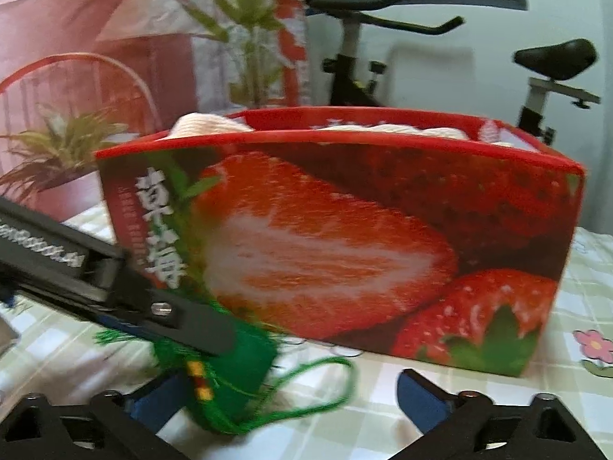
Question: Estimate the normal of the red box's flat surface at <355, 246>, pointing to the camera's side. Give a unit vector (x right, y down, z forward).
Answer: (-0.36, 0.39, -0.85)

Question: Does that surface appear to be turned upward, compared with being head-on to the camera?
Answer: no

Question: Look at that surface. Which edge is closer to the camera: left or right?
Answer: the right edge

